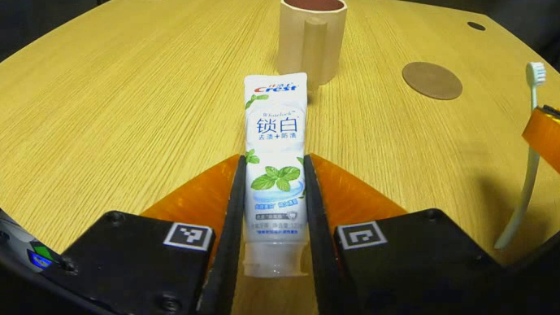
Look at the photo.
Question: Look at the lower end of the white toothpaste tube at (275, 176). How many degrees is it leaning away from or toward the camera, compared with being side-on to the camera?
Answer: 6 degrees toward

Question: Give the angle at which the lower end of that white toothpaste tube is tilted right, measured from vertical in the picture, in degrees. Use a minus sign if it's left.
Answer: 0

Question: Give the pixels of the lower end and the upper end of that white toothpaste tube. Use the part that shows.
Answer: (275, 278) and (276, 71)

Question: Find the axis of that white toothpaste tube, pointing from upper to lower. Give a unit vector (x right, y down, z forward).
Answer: [0.00, 0.98, -0.17]

